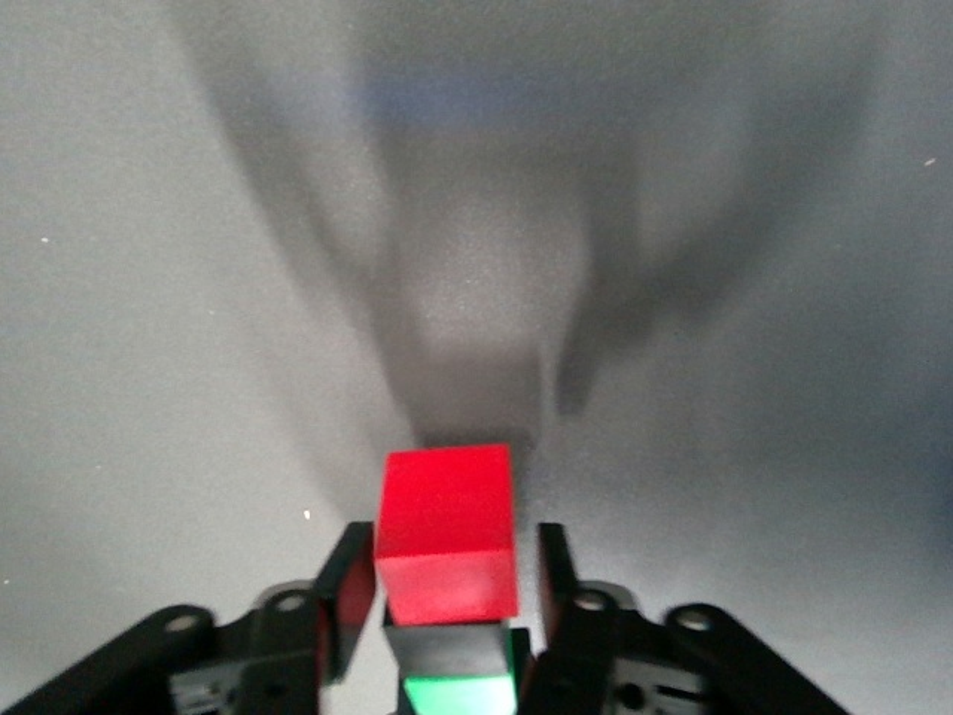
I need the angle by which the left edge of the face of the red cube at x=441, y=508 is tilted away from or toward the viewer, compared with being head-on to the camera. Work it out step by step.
Normal (right, down, forward): [-0.04, -0.80, -0.60]
Result: 6° away
